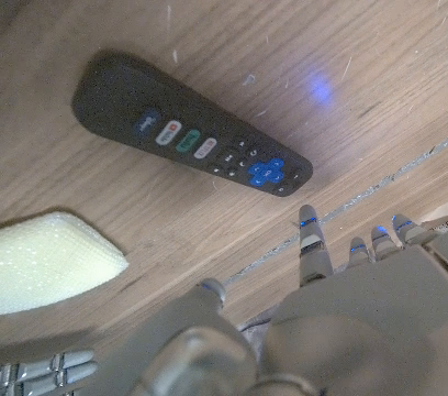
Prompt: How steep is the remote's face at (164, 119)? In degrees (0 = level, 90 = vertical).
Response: 8°

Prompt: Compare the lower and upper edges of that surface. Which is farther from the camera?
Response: Lower

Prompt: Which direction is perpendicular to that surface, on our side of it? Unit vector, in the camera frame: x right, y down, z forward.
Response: [0.12, 0.74, -0.66]

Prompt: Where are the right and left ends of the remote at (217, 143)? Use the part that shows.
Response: (309, 181) and (78, 83)

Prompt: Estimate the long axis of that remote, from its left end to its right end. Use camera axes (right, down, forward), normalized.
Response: [0.86, 0.22, 0.45]

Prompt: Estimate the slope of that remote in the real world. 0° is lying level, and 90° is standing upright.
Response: 5°

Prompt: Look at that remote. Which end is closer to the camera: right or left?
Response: Left

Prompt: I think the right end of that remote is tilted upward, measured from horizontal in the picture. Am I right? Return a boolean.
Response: False

